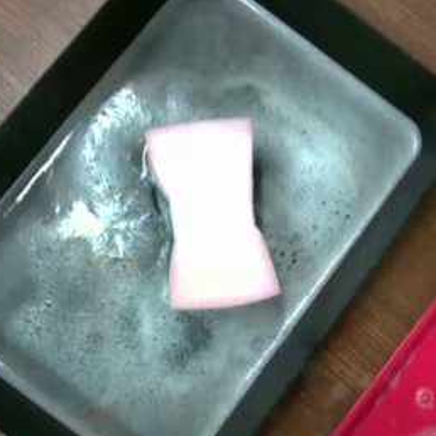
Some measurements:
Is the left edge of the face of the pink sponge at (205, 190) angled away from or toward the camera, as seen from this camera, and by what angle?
1° toward

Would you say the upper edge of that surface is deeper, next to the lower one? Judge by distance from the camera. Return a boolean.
true

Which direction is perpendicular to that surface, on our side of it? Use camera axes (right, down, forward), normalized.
[0.04, -0.10, -0.99]

